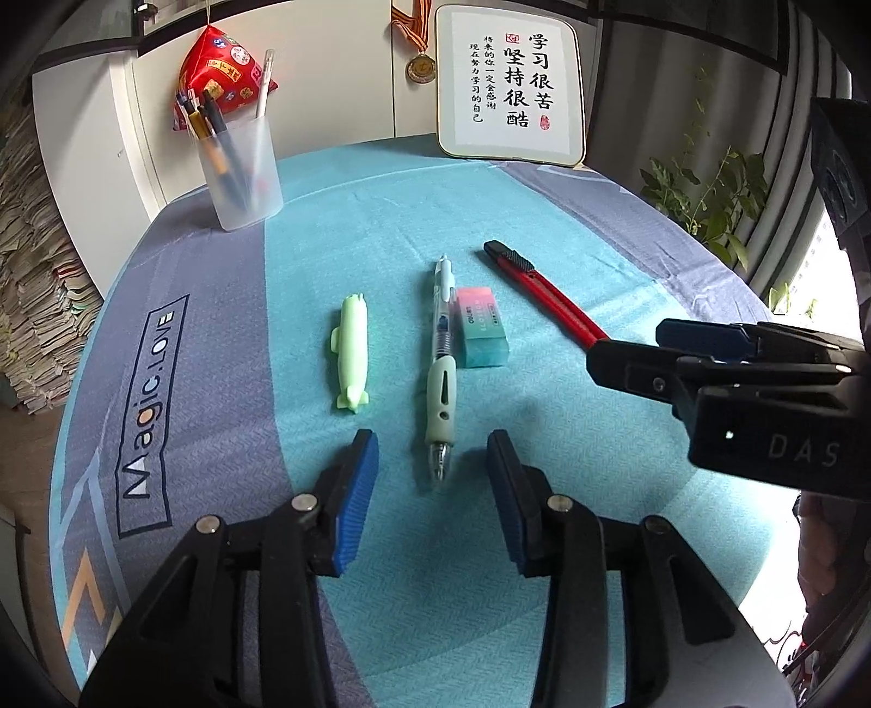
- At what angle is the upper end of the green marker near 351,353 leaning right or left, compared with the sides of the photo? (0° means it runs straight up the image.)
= Left by 1°
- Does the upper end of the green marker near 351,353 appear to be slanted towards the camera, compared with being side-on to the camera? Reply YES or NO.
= NO
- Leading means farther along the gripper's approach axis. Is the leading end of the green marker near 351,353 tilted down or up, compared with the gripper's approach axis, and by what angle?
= Up by 36°
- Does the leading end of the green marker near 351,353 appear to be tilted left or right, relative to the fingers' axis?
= Left
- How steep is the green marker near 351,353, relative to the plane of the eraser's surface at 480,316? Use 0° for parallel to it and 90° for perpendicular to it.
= 3°
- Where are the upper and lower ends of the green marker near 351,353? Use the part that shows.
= 351,293 and 354,413
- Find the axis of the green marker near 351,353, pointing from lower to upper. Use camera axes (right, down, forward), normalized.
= (-0.17, -0.77, 0.61)
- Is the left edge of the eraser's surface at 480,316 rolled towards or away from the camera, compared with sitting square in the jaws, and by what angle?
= Away from the camera by 1°
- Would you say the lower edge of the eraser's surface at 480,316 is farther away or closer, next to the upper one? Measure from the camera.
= Closer
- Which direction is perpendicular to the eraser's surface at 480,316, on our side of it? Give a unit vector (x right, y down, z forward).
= (0.00, -0.66, -0.75)
